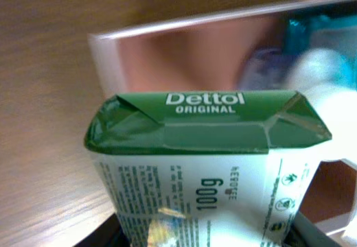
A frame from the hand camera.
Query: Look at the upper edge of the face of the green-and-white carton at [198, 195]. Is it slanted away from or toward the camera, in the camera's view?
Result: toward the camera
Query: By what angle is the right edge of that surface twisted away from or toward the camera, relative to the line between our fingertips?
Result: 1 deg away from the camera
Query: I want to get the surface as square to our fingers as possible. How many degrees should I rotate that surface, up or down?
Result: turn it 8 deg up
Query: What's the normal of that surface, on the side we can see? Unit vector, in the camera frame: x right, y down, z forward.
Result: [-0.10, 0.56, -0.83]
